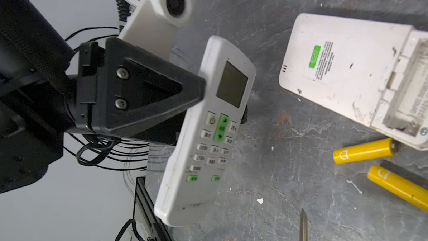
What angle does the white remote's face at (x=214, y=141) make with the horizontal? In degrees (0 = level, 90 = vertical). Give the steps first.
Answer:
Normal (right, down, forward): x=0.67, y=0.26, z=-0.70
Up: x=-0.90, y=-0.14, z=-0.41
Result: 69 degrees
